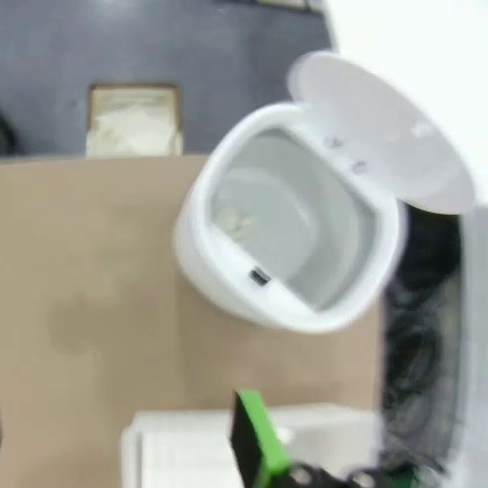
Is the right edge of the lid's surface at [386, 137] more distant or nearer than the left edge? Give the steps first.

Normal (right, down, forward): (-0.61, 0.79, -0.02)
Result: nearer

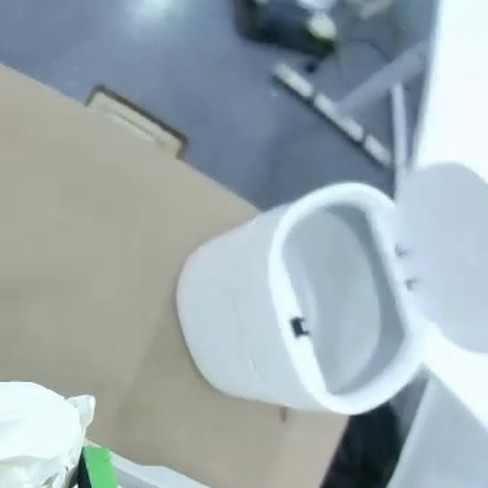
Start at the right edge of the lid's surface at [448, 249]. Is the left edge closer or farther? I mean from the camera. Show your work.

Normal (right, down, forward): (-0.87, 0.37, -0.32)
Result: farther

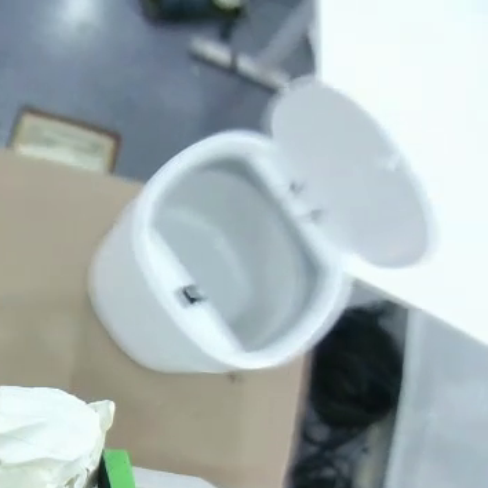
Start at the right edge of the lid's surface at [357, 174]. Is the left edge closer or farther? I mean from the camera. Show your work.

Normal (right, down, forward): (-0.74, 0.58, -0.33)
Result: farther

